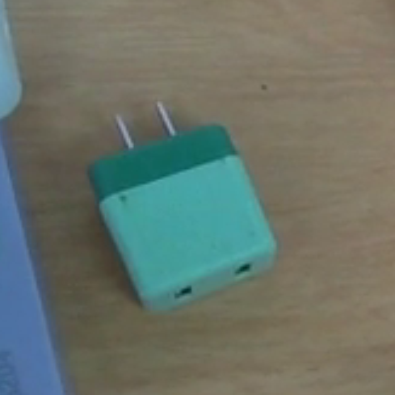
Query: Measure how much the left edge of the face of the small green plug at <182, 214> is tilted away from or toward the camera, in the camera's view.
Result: 2 deg away from the camera.
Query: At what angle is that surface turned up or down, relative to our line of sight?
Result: 18 deg up.
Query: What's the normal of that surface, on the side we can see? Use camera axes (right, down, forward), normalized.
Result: [-0.02, -0.33, -0.94]
